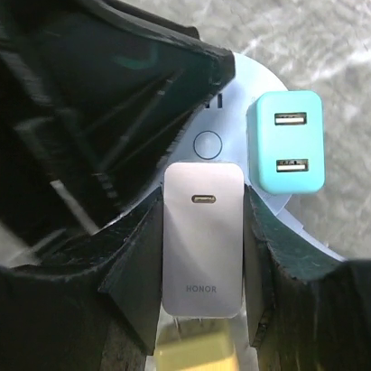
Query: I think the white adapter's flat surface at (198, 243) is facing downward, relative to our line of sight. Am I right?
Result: yes
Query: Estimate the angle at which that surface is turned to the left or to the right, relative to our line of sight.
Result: left by 3 deg
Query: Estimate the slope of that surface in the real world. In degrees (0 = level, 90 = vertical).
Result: 1 deg
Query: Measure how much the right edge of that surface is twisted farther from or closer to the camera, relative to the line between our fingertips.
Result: 0 deg
